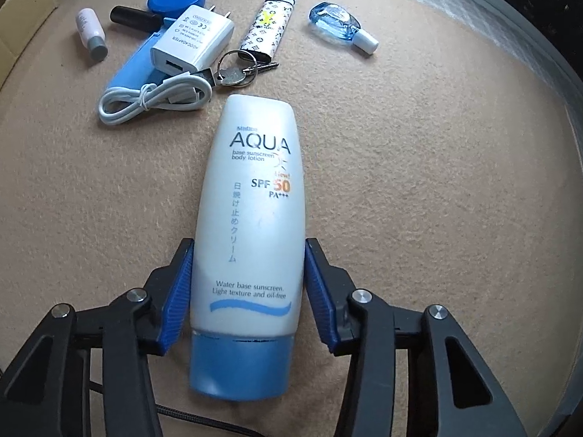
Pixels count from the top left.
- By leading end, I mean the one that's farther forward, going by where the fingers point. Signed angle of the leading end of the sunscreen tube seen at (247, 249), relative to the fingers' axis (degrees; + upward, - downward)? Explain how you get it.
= Ends: upper (260, 96); lower (233, 400)
Axis, lower to upper (right, down, forward): x=0.04, y=-0.97, z=0.23
Fingers: x=-0.15, y=-0.41, z=0.90
Result: 53
